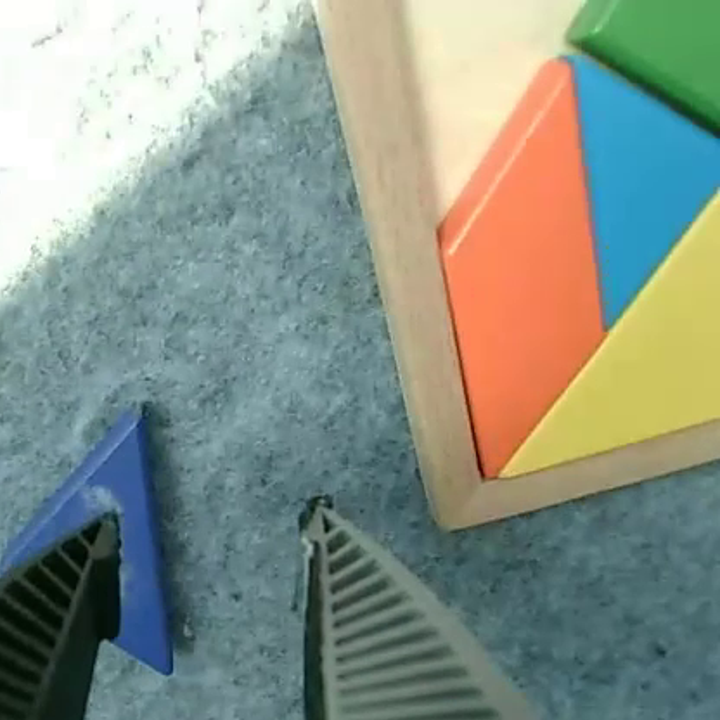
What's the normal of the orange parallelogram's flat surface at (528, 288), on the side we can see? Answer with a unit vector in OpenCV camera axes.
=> [0.22, 0.34, -0.91]
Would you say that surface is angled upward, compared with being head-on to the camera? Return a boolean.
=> false
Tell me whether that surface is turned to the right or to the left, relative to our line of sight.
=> right
